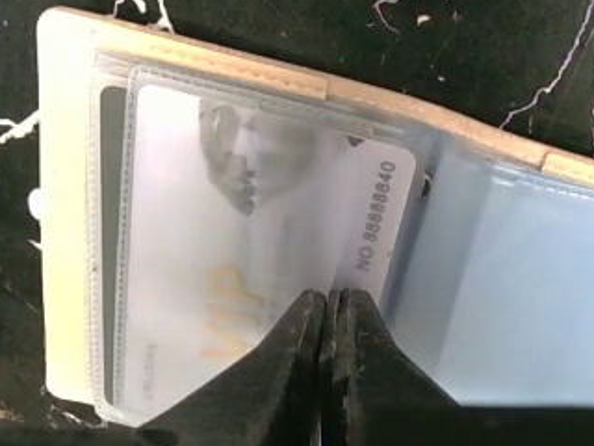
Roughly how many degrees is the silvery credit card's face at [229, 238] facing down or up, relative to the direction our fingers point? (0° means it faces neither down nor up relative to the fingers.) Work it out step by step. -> Normal (right, down, forward): x=-0.30, y=0.44, z=-0.85
Fingers: x=0.04, y=-0.77, z=0.63
Result: up by 24 degrees
